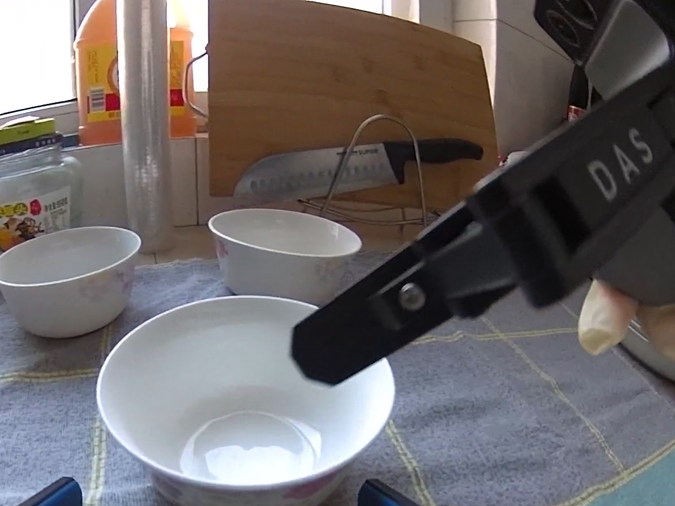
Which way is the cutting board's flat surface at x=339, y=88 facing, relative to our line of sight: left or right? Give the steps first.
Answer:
Normal (right, down, forward): (0.34, -0.02, -0.94)
Result: Right
